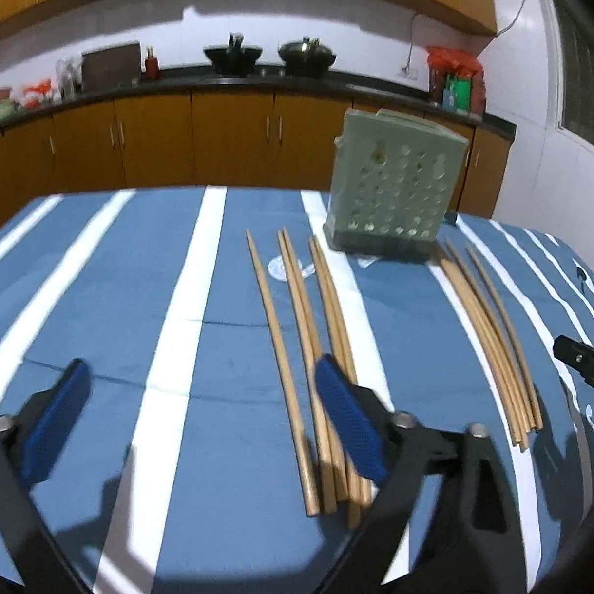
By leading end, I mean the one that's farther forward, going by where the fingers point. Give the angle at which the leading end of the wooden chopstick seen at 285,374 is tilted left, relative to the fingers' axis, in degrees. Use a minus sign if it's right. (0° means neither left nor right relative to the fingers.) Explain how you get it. Ends: upper 247,231; lower 313,516
Axis, lower to upper (right, down, forward): [-0.26, -0.68, 0.68]
Fingers: [-0.30, -0.33, 0.89]
Result: 2
